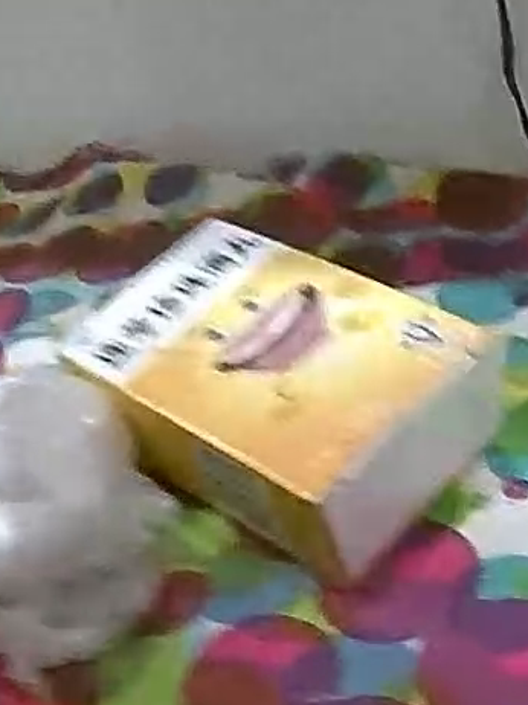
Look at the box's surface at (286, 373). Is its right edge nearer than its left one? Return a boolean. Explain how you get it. Normal (right, down, forward): x=-0.26, y=-0.70, z=-0.66
Result: true
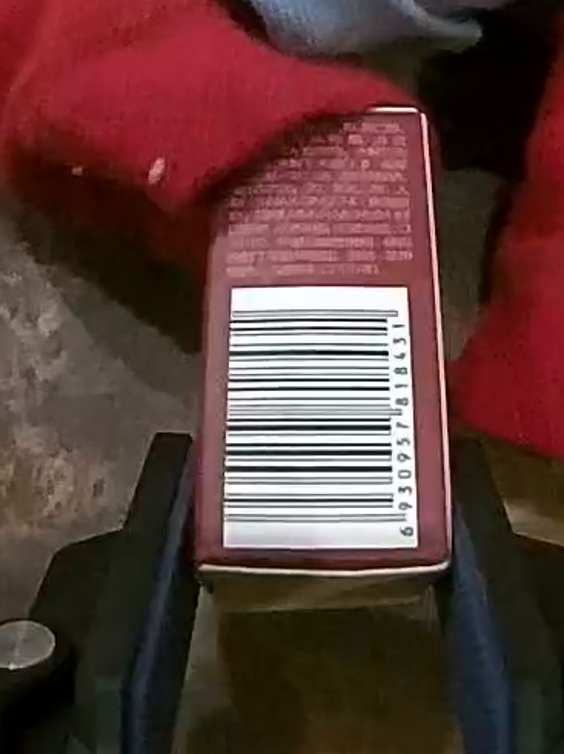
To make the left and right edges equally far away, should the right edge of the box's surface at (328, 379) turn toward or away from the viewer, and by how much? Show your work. Normal (right, down, forward): x=-0.04, y=-0.40, z=-0.92
Result: 0°
